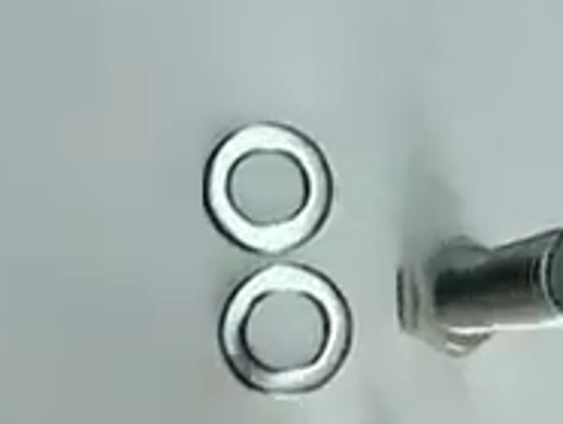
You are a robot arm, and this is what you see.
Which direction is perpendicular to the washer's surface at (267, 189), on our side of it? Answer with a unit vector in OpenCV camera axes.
x=0.14, y=-0.20, z=-0.97
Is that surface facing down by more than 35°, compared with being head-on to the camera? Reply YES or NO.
NO
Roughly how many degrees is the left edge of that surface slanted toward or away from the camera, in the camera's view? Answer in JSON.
{"direction": "toward", "degrees": 7}
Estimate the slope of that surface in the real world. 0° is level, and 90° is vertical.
0°
